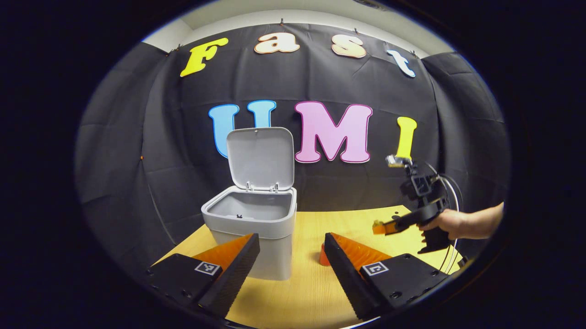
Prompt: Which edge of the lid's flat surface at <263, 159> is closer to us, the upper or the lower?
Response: The upper edge.

